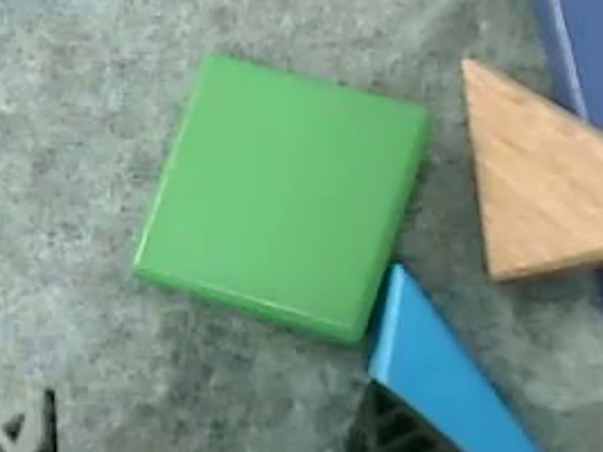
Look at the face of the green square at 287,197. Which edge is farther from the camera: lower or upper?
upper
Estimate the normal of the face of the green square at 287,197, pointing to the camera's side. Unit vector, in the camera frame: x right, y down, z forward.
(0.03, -0.23, -0.97)
